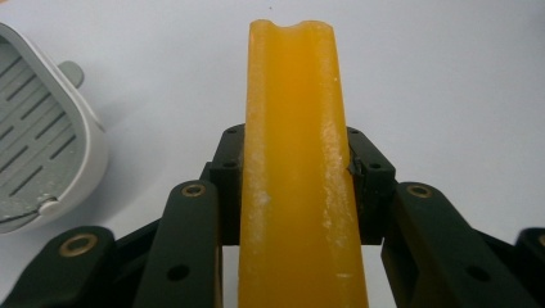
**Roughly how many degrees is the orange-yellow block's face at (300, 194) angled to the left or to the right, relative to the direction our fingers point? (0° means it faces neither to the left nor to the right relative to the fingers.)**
2 degrees to the right.

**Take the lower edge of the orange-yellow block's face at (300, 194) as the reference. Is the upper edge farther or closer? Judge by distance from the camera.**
Farther.

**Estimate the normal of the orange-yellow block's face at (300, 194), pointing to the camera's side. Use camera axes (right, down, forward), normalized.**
x=0.02, y=-0.41, z=-0.91

